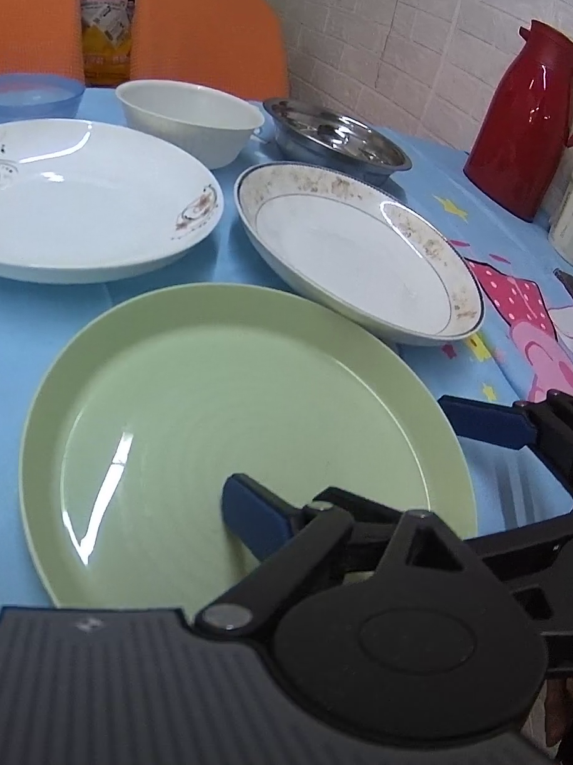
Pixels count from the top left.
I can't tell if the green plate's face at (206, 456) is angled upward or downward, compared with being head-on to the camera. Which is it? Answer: Up
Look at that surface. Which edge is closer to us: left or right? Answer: Left
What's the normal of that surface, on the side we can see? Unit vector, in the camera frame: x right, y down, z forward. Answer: [0.38, -0.60, -0.71]
